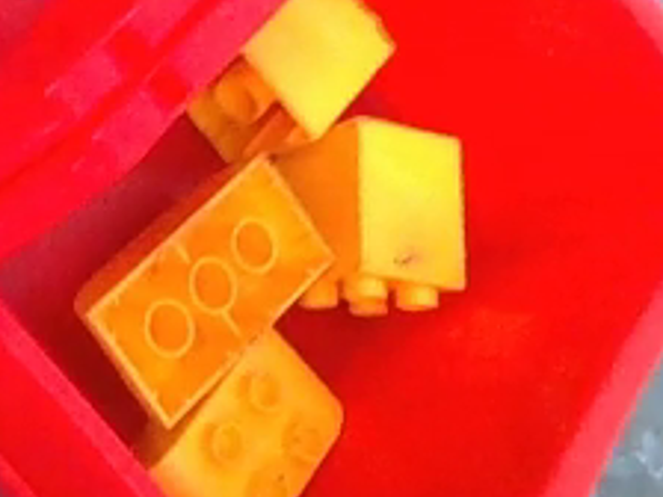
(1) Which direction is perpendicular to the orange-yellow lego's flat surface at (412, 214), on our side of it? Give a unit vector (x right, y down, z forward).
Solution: [0.65, -0.14, -0.74]
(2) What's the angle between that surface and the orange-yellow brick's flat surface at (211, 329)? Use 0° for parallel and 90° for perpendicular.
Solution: 1°
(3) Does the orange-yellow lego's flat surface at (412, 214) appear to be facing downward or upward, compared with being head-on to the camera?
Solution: up
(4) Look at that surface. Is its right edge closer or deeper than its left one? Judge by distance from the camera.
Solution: deeper
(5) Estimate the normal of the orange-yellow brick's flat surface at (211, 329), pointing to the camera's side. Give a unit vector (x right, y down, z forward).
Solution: [0.64, -0.13, -0.75]
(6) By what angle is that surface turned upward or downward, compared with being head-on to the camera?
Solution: 5° up
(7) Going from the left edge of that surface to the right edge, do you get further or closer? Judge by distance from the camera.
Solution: further
